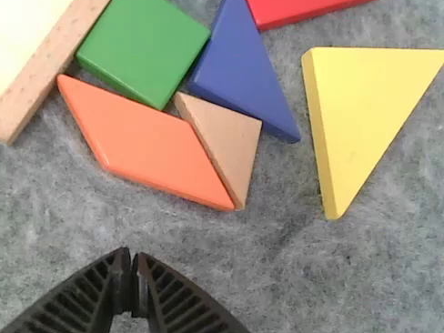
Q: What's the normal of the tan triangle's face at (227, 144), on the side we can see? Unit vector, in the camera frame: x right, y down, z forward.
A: (0.38, -0.16, -0.91)
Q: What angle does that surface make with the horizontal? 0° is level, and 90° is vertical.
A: 1 deg
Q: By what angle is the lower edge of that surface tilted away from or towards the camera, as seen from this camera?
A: towards the camera by 13 deg
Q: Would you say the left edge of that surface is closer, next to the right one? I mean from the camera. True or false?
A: true
